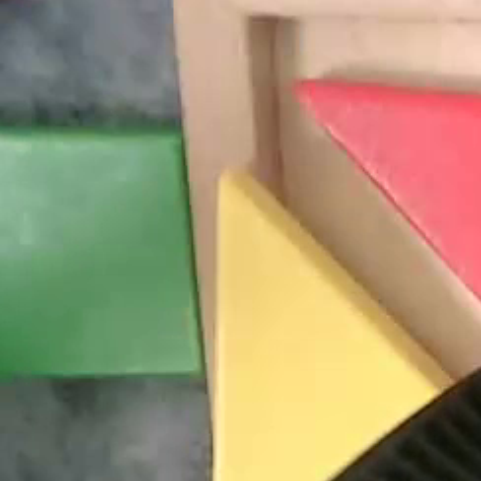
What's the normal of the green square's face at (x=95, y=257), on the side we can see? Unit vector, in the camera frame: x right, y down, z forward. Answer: [-0.40, 0.26, -0.88]
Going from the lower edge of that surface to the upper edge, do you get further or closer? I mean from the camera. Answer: Closer.
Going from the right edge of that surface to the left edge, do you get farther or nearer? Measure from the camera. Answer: Farther.
